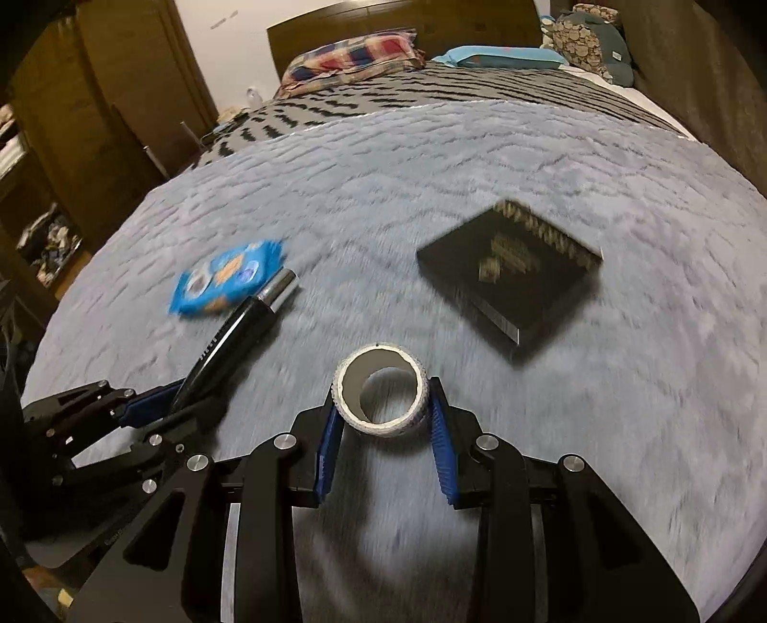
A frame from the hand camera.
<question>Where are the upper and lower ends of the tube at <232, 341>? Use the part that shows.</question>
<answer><294, 272> and <176, 414></answer>
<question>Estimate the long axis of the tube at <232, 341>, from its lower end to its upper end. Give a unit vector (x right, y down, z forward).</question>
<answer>(0.51, -0.72, 0.47)</answer>
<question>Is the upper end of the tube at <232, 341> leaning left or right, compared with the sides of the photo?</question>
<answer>right</answer>
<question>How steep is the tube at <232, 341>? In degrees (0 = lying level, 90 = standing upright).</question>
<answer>2°</answer>
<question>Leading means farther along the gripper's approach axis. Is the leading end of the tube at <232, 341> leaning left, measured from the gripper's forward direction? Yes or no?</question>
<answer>no</answer>
